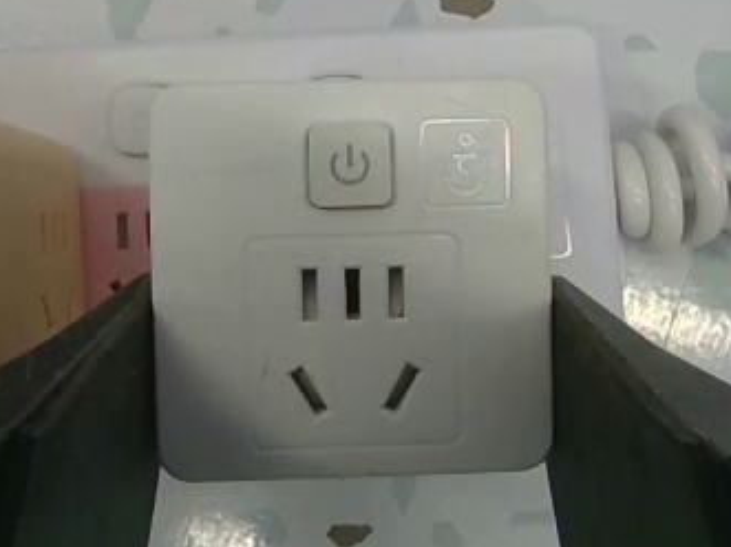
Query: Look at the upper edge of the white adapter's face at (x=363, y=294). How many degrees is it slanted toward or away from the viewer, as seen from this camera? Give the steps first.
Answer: Normal (right, down, forward): x=0.02, y=0.09, z=-1.00
Result: 7° toward
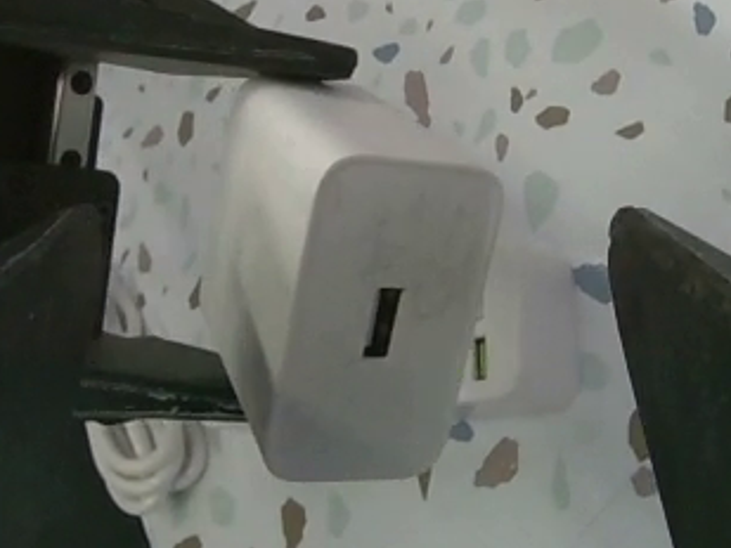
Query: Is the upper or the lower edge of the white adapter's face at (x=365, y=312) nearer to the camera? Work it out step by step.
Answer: Normal (right, down, forward): x=0.39, y=0.37, z=-0.84
Result: upper
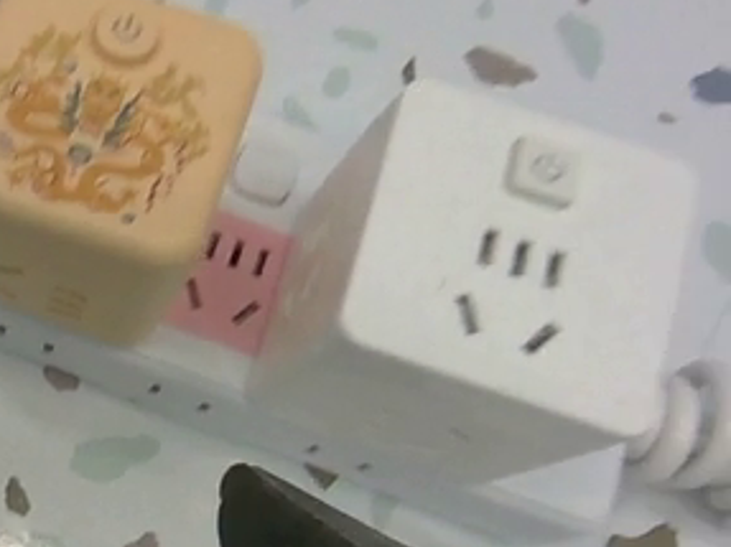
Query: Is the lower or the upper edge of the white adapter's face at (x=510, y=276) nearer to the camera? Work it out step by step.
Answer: Normal (right, down, forward): x=0.36, y=-0.34, z=-0.87
Result: lower
